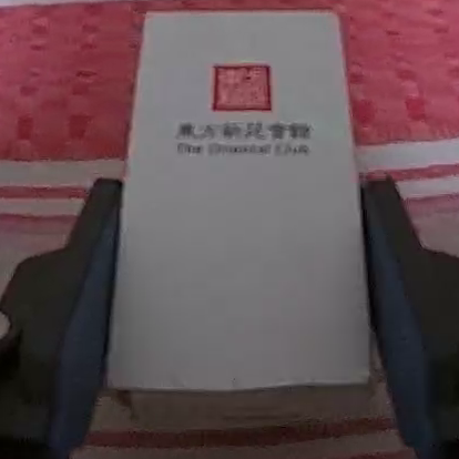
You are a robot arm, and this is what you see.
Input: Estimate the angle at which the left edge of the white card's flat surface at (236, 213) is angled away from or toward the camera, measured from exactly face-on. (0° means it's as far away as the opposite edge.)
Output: 0°
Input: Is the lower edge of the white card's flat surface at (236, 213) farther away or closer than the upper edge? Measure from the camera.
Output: closer
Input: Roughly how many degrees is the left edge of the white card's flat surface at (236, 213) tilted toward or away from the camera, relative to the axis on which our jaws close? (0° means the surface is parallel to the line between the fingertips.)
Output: away from the camera by 1°
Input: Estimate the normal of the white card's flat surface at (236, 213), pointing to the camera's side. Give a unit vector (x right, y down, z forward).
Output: [-0.02, -0.42, -0.91]
